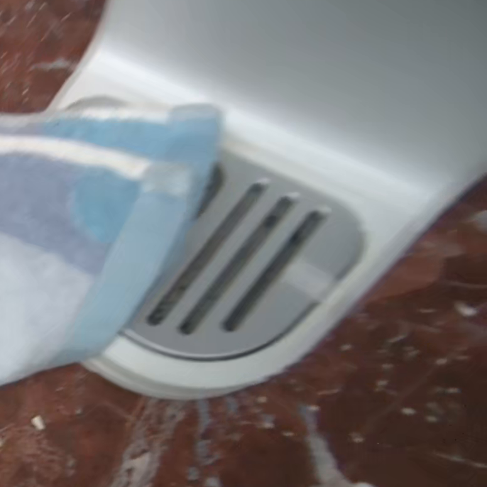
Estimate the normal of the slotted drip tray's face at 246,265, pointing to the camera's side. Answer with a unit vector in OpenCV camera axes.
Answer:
x=0.39, y=-0.42, z=-0.82
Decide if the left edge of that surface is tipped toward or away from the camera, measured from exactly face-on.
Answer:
toward the camera
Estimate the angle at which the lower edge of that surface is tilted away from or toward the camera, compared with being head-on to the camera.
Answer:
25 degrees toward the camera
